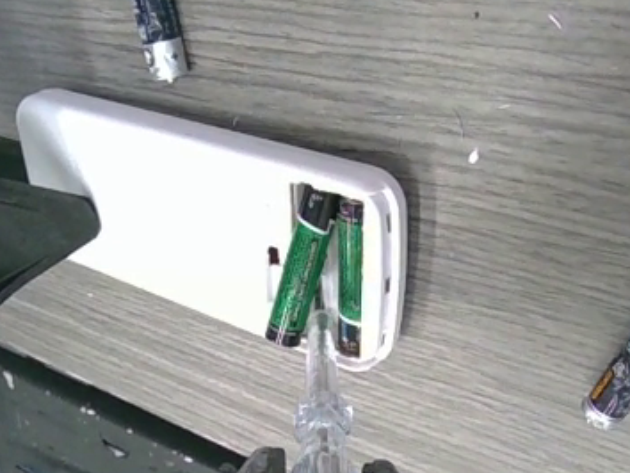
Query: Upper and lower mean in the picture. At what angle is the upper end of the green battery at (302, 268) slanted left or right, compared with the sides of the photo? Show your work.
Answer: Ends: upper (323, 190); lower (282, 345)
Result: Right by 15 degrees.
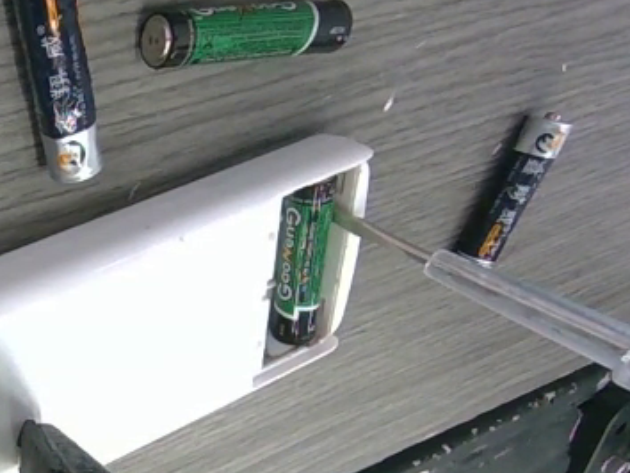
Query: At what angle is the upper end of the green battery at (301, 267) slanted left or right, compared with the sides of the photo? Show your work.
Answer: Ends: upper (313, 177); lower (289, 355)
Result: Right by 7 degrees.
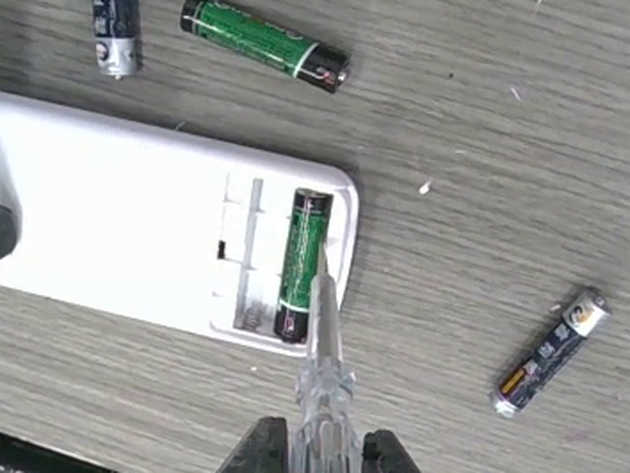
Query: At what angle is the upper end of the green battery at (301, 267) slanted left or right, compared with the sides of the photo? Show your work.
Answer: Ends: upper (316, 191); lower (286, 342)
Result: Right by 11 degrees.
